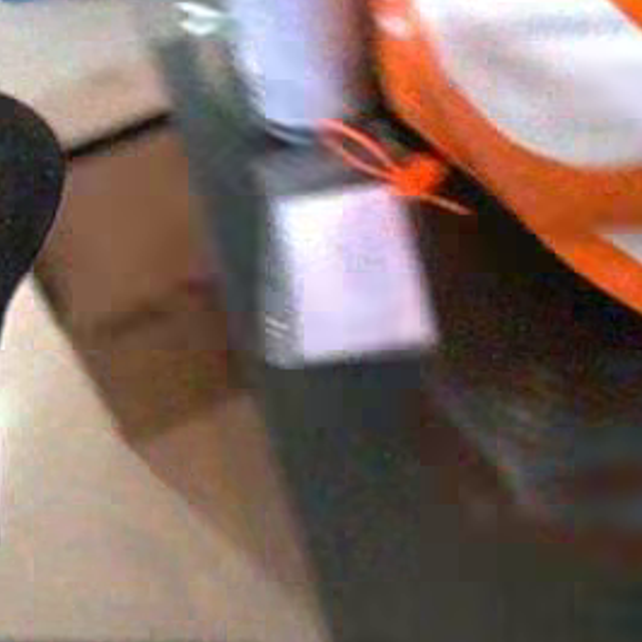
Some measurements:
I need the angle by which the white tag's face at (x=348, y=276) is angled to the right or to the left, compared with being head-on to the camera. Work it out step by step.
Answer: Normal (right, down, forward): (-0.12, -0.53, -0.84)
Result: to the left by 7°
